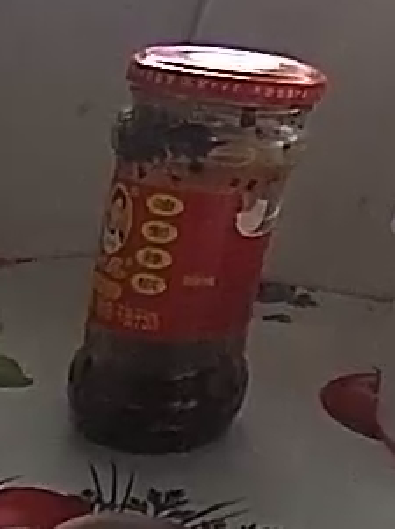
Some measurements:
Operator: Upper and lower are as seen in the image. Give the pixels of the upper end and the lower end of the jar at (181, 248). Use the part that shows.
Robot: (237, 49) and (141, 452)
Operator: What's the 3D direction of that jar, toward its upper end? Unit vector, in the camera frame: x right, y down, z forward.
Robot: x=0.17, y=-0.93, z=-0.31
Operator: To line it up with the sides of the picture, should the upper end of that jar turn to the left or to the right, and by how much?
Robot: turn it 13 degrees to the left
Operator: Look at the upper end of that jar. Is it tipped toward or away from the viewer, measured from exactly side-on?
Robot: toward the viewer
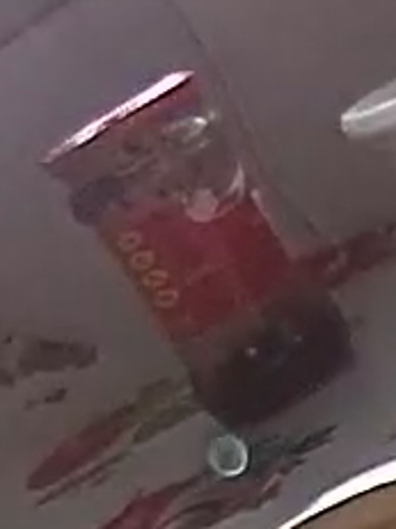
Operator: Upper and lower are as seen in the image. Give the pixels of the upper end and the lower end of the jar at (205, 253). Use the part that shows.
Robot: (117, 105) and (293, 402)
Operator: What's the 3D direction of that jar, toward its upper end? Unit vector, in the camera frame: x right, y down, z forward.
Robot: x=-0.51, y=-0.85, z=-0.15
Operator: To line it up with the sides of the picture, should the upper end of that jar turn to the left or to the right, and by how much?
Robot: turn it 31 degrees to the right
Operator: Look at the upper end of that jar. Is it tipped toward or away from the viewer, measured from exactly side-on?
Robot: toward the viewer
